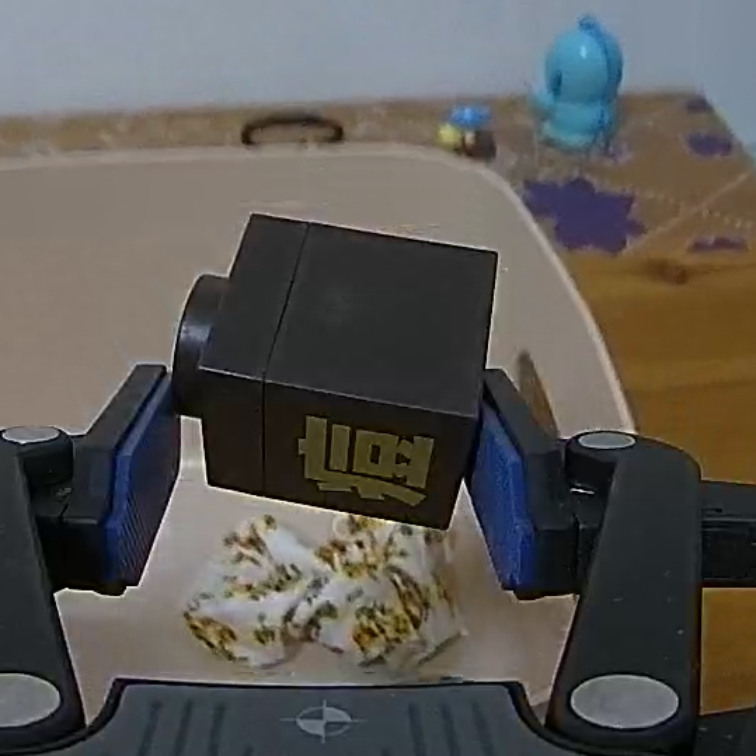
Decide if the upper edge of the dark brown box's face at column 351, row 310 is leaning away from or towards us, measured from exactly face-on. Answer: away
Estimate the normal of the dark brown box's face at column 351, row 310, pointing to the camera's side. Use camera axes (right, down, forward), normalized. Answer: (0.06, -0.63, -0.77)
